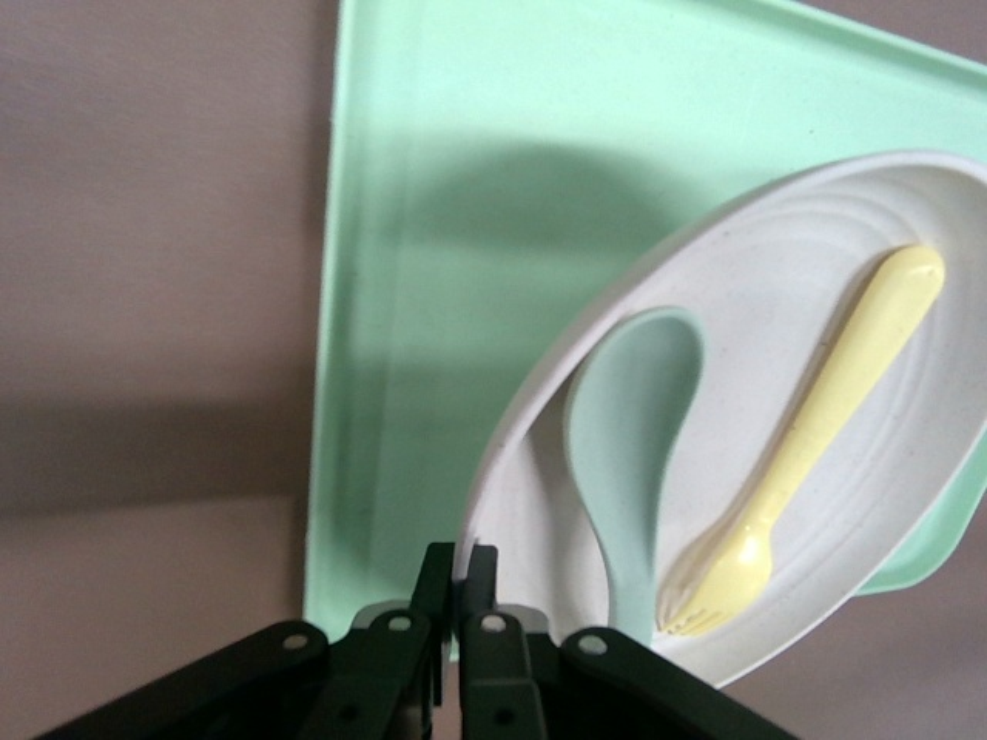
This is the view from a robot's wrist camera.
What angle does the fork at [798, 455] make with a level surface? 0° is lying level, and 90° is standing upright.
5 degrees.
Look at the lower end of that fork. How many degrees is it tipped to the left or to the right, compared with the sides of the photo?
Left by 33 degrees.
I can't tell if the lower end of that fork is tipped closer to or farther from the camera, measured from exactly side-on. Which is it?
Farther.
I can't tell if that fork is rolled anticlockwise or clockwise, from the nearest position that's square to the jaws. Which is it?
Clockwise.
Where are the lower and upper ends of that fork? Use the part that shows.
[677, 643] and [930, 248]
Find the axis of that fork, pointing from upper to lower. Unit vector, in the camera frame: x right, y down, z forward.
x=-0.37, y=0.88, z=0.31
